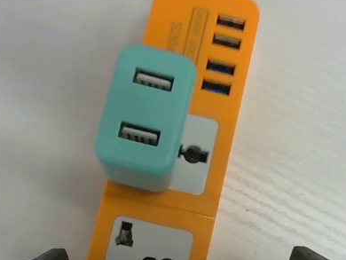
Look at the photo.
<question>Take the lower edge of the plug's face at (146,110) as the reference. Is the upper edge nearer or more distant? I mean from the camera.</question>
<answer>More distant</answer>
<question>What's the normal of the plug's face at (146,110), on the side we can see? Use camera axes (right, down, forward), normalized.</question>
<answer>[0.06, -0.27, -0.96]</answer>
